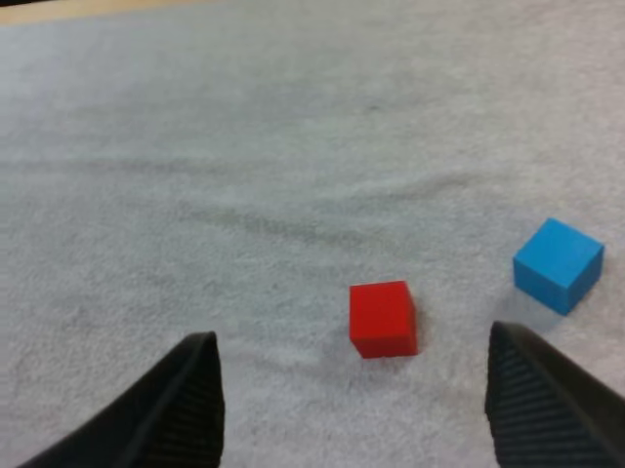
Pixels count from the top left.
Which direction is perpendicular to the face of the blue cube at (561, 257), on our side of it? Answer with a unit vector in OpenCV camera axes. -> x=-0.31, y=-0.53, z=-0.79
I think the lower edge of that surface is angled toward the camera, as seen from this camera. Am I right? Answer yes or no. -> yes
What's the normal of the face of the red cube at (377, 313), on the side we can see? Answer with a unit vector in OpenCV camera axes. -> x=-0.31, y=-0.53, z=-0.79
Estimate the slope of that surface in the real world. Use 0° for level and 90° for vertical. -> 3°
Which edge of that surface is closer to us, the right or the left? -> the right edge
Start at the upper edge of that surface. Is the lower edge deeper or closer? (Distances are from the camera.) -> closer
